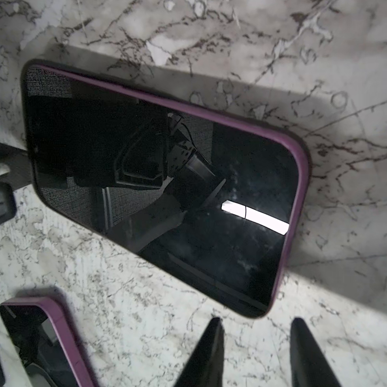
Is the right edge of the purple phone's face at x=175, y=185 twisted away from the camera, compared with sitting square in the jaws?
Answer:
nope
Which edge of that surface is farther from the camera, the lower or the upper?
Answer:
lower
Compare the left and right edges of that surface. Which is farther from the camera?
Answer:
left
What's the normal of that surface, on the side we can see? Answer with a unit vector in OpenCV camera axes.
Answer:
x=-0.55, y=0.30, z=-0.78
